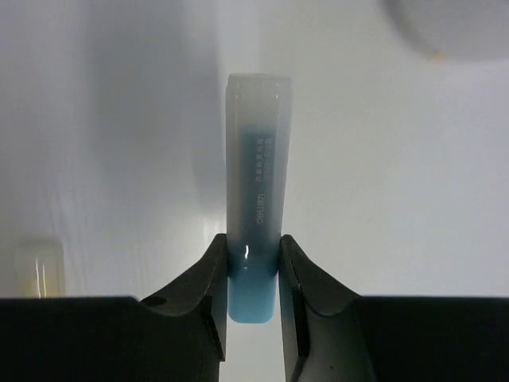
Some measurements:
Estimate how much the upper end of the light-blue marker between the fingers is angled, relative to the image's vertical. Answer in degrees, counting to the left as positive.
0

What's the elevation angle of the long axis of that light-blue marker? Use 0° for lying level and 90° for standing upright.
12 degrees

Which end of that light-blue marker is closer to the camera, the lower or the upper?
Upper

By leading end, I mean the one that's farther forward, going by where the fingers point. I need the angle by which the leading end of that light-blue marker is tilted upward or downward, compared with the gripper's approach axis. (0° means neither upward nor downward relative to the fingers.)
65 degrees up

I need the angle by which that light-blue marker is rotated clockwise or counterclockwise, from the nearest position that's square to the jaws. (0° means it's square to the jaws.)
1 degree CW

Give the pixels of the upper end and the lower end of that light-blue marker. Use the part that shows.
column 251, row 74 and column 252, row 322

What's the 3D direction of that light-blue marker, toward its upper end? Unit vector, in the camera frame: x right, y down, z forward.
x=0.00, y=-0.92, z=-0.39

